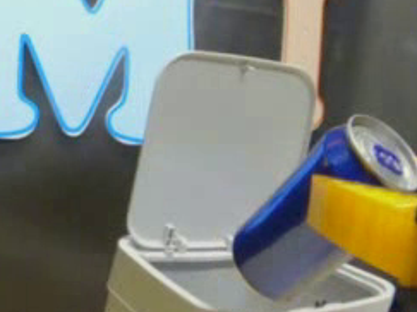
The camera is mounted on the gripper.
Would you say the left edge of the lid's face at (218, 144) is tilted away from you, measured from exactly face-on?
no
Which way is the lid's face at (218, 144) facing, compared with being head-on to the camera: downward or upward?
down
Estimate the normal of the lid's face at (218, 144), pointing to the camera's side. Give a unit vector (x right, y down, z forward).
(0.54, 0.17, -0.83)
